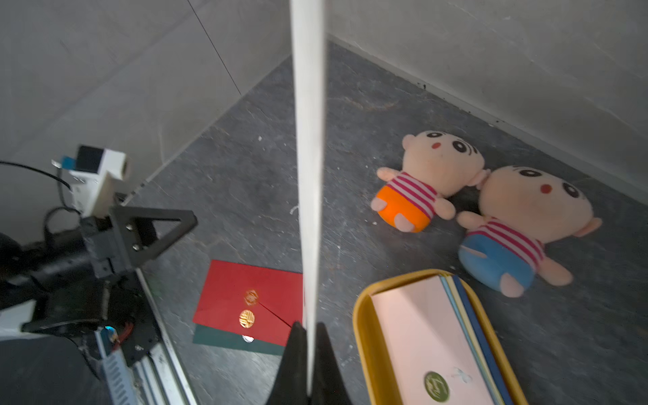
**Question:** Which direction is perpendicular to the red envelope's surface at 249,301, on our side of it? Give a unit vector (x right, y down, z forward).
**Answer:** [-0.16, -0.39, -0.91]

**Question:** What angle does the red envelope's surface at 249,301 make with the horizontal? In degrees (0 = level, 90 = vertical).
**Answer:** 0 deg

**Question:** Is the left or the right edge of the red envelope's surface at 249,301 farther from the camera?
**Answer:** the left edge

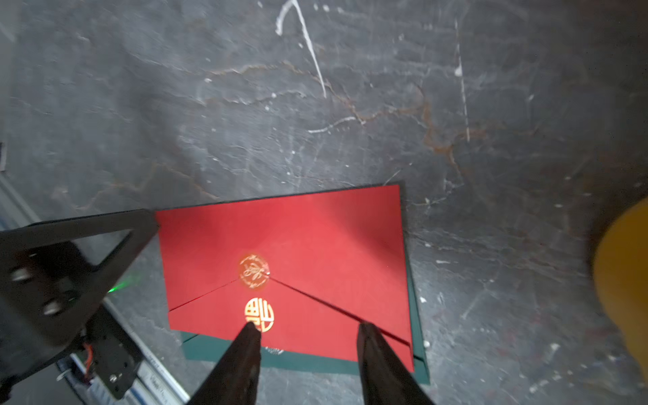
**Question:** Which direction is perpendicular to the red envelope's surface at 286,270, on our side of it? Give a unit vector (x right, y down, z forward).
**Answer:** [-0.30, 0.10, -0.95]

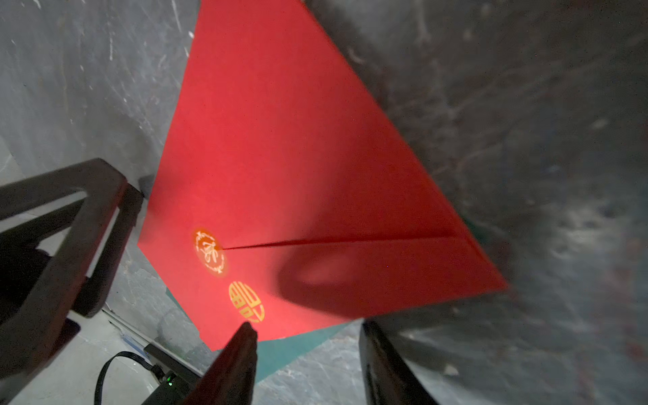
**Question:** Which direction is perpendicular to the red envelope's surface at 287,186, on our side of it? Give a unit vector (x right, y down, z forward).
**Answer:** [-0.44, 0.41, -0.80]

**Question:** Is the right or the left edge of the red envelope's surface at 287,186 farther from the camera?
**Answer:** the left edge

